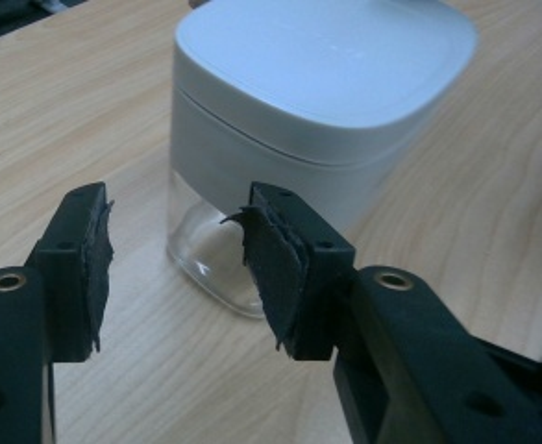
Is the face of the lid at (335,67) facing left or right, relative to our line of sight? right
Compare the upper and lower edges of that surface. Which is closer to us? lower
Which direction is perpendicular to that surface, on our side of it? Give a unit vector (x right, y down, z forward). x=0.22, y=-0.58, z=-0.78
